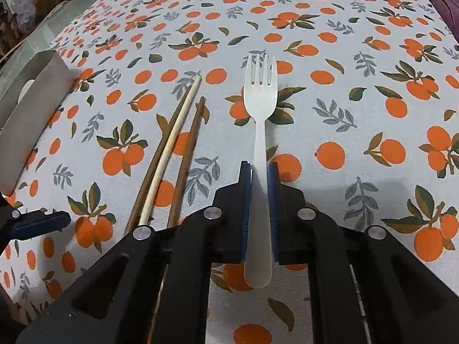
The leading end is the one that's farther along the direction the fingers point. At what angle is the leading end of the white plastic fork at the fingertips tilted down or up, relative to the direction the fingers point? up by 38°
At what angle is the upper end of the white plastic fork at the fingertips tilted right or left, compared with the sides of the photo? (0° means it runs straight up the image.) right by 1°
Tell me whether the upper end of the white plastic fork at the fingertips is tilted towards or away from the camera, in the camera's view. away from the camera
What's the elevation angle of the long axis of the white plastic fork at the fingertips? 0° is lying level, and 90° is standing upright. 1°
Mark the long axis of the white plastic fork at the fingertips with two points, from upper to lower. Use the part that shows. 261,53 and 258,288
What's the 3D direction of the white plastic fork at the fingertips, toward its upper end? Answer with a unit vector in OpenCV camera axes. (0.08, -0.92, 0.38)
